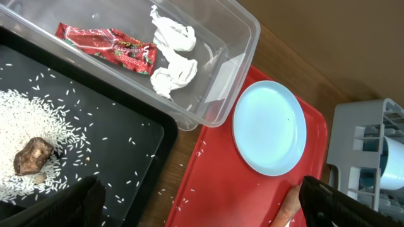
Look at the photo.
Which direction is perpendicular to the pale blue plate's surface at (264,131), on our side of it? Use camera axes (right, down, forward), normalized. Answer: [0.40, -0.13, -0.91]
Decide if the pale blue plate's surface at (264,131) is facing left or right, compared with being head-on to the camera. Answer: right
